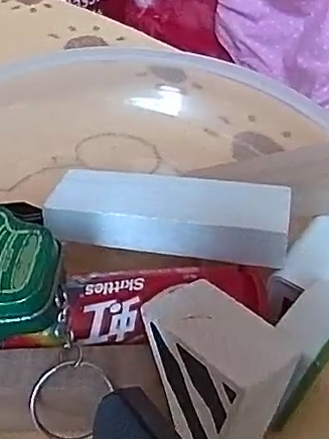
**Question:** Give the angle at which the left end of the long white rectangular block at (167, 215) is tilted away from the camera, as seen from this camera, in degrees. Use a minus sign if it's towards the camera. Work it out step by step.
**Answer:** Ends: left (43, 200); right (289, 231)
Axis, right to left (right, down, forward): [-0.96, -0.12, 0.23]
Result: 14

